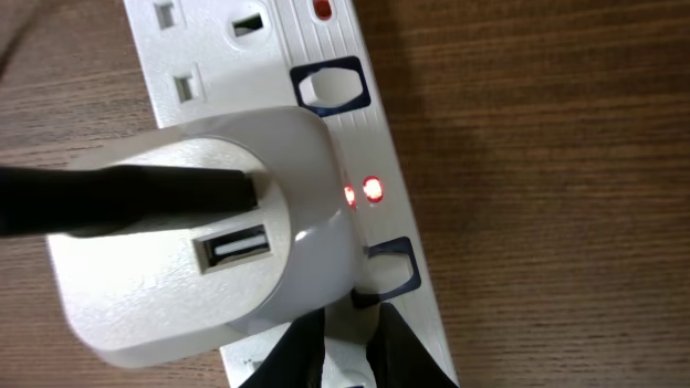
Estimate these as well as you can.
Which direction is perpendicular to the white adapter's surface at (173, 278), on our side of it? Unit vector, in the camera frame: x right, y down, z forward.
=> x=-0.10, y=0.11, z=-0.99
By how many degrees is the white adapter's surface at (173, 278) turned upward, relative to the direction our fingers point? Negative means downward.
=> 19
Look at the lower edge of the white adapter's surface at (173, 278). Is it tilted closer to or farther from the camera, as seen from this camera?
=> Farther from the camera
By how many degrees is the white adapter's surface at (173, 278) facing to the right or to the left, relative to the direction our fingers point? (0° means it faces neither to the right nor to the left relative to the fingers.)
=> 5 degrees to the left
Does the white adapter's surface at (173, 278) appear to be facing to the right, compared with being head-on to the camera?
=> No
